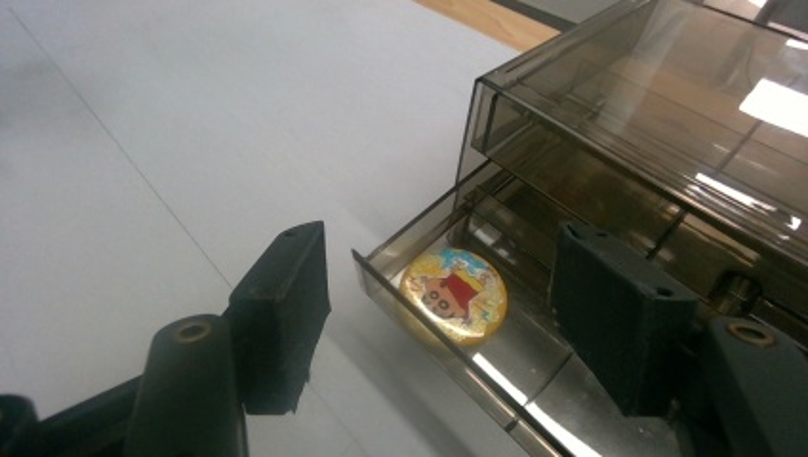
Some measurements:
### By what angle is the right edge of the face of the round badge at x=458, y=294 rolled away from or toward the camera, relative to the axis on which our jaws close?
2 degrees away

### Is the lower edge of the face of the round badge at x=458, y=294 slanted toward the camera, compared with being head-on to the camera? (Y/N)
Y

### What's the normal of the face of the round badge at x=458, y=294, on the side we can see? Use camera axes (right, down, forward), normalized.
[0.05, -0.57, -0.82]

